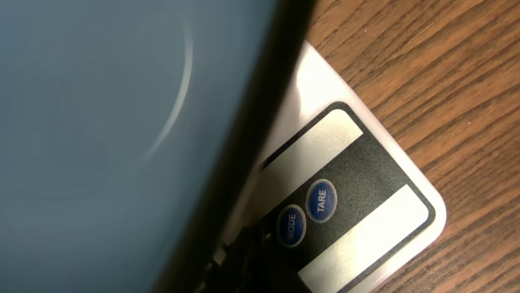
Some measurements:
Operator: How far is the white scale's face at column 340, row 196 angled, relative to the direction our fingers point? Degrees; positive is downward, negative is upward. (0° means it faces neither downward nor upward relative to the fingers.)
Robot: -24
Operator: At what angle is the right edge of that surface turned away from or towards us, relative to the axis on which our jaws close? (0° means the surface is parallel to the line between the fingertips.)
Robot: 3° towards
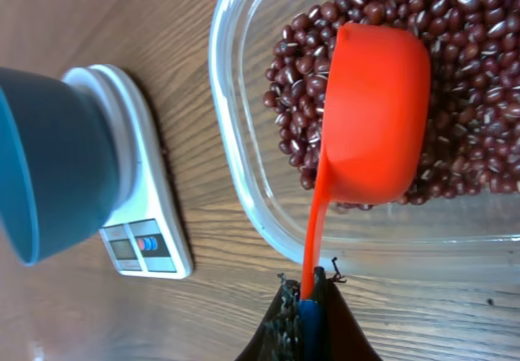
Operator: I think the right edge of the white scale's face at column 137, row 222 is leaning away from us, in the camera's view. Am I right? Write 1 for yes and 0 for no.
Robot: 0
